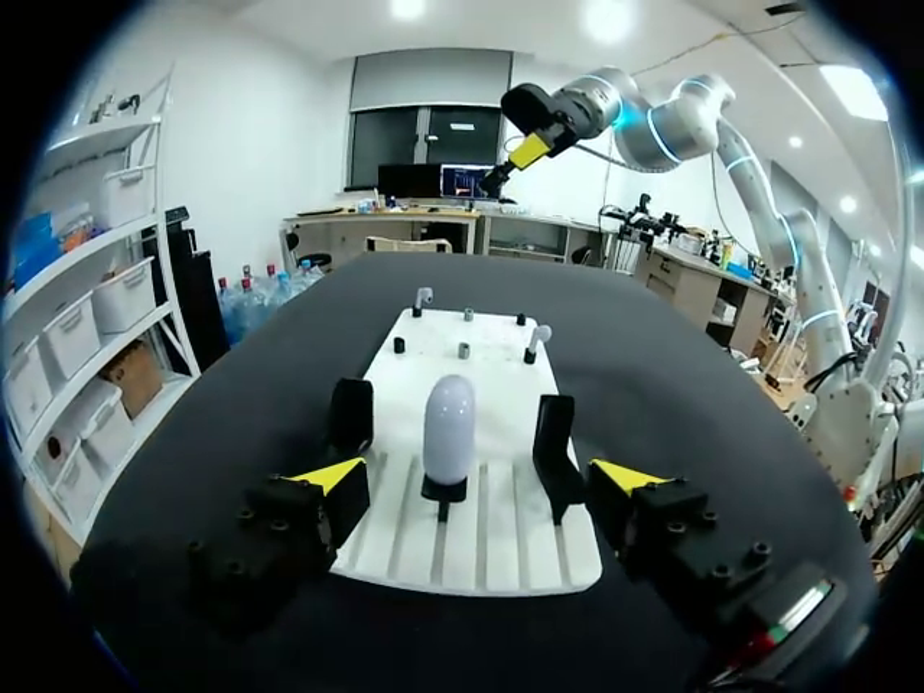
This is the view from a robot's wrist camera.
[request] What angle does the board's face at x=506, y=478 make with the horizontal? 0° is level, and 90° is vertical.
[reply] 1 degree
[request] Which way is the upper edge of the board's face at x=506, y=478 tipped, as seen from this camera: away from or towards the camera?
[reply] Away
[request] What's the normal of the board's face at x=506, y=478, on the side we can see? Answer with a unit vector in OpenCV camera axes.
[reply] [0.06, -0.87, -0.48]
